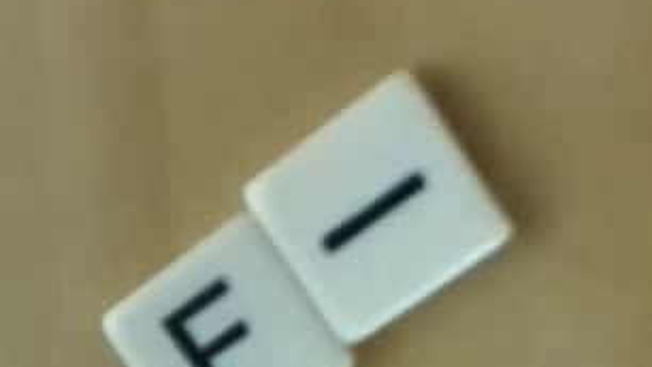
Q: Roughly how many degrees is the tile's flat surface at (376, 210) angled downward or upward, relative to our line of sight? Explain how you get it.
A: Normal (right, down, forward): x=-0.07, y=0.09, z=-0.99
Result: Down by 6°.
